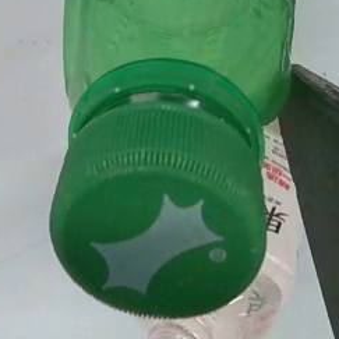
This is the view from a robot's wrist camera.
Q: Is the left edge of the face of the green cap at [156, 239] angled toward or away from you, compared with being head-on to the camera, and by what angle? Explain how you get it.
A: Normal (right, down, forward): (0.04, 0.51, -0.86)
Result: 1° toward me
